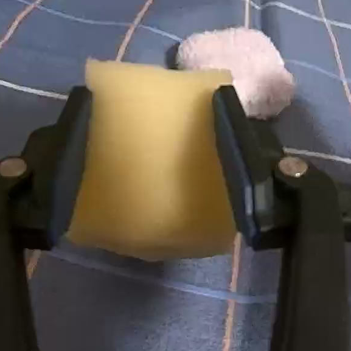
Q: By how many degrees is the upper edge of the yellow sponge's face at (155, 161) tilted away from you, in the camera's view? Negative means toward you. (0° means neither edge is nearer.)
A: 13
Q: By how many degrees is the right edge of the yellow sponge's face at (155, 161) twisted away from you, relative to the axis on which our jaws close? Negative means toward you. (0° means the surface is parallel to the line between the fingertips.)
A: 5
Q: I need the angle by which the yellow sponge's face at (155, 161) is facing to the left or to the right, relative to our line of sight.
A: 6 degrees right
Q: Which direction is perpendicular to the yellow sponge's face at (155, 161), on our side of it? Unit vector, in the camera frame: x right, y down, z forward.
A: x=0.16, y=-0.19, z=-0.97
